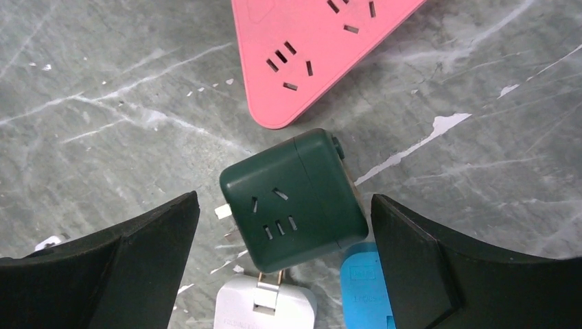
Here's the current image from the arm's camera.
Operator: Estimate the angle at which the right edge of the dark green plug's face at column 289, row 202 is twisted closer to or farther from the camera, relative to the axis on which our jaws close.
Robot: 8° closer to the camera.
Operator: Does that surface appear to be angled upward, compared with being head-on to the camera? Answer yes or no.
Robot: No.
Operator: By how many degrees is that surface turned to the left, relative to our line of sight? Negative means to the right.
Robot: 9
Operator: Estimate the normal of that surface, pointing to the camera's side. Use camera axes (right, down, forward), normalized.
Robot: (-0.16, 0.08, -0.98)
